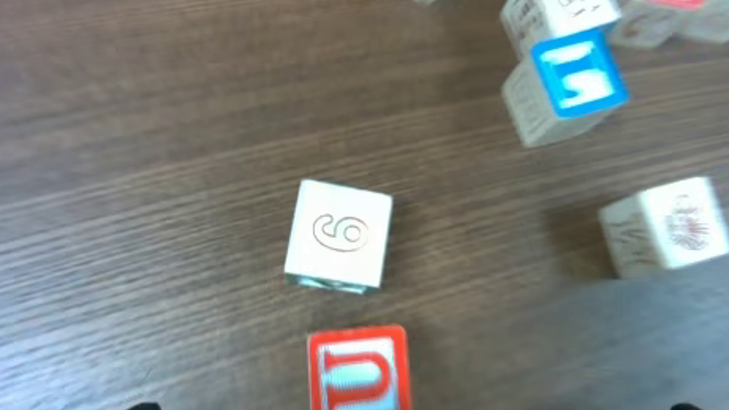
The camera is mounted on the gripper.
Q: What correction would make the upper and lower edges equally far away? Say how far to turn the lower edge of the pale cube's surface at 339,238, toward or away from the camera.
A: Turn it away from the camera by 10 deg.
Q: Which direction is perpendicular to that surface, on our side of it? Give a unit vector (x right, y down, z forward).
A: (0.06, -0.23, -0.97)
